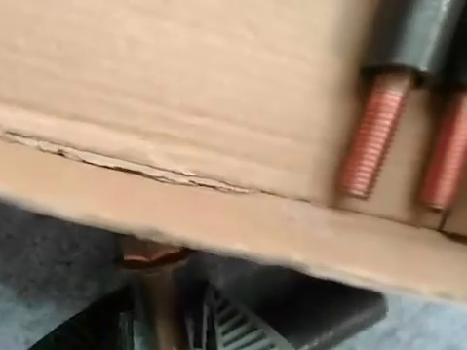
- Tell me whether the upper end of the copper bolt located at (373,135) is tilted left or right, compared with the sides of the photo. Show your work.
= Ends: upper (398,70); lower (349,195)
Result: right
